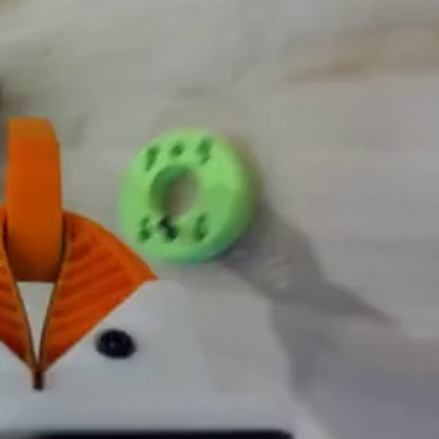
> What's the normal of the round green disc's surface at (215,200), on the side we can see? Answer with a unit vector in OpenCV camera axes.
[-0.43, -0.26, -0.86]
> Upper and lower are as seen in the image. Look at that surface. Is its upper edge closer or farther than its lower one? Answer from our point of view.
Farther.
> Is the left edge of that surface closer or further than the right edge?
Further.
